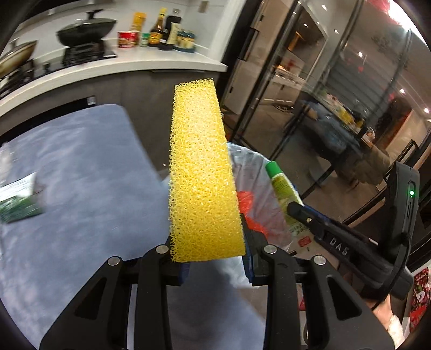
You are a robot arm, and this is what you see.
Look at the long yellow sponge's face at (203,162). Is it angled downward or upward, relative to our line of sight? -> Up.
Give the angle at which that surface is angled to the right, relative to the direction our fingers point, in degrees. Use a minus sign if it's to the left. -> -1
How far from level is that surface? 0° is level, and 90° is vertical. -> 23 deg.
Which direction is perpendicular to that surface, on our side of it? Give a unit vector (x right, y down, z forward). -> (0.00, -0.45, -0.89)
